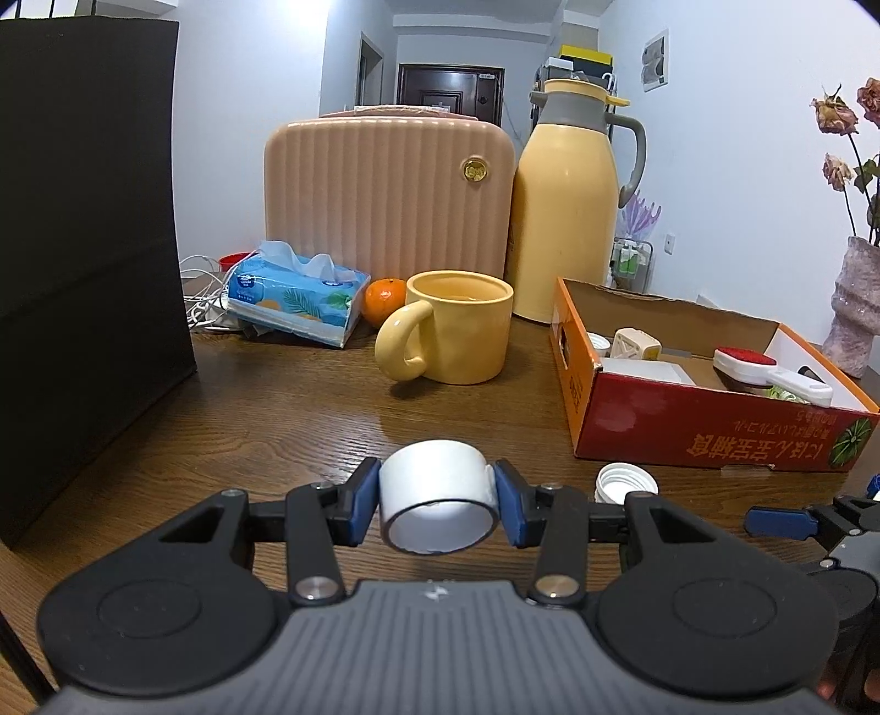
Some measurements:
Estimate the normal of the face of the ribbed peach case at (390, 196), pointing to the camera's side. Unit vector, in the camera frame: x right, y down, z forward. [-0.05, 0.44, -0.90]
